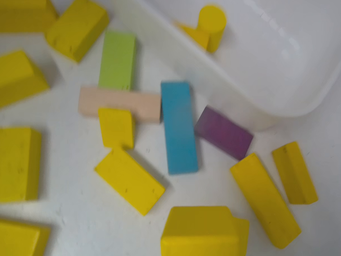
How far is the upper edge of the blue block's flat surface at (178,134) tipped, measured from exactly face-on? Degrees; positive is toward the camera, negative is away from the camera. -18
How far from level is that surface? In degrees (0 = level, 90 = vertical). 2 degrees
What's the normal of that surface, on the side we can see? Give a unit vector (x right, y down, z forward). x=0.09, y=-0.33, z=-0.94
